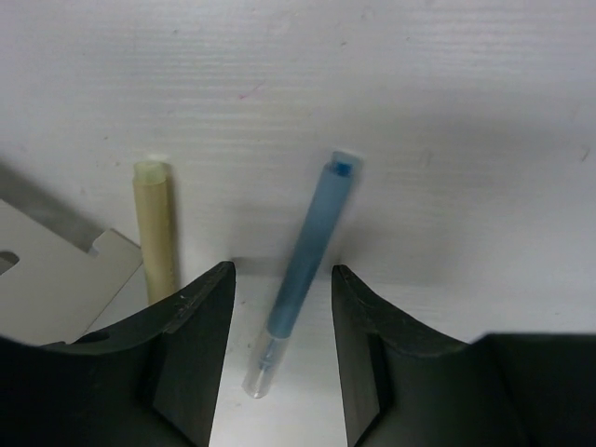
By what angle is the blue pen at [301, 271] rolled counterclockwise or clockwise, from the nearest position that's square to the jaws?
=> Clockwise by 19°.
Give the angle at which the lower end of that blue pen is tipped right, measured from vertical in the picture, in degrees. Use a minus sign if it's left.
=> -22
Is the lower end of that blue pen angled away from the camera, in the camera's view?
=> Yep.
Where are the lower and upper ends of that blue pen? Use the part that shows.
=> [251, 396] and [348, 154]
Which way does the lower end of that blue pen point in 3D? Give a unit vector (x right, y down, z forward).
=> [-0.31, 0.84, 0.44]
